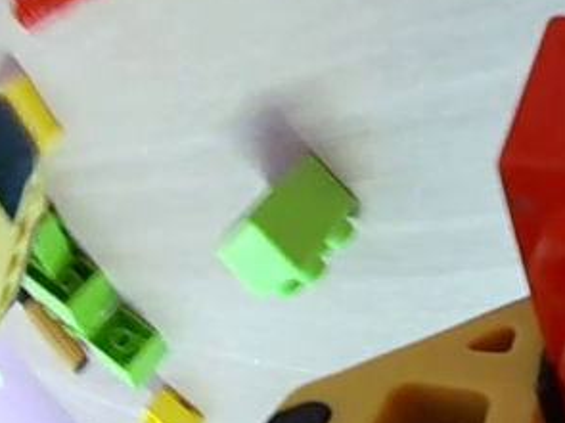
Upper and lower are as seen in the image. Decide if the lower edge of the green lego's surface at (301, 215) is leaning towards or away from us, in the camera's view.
towards
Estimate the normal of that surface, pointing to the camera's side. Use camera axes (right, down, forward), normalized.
(0.34, -0.36, -0.87)
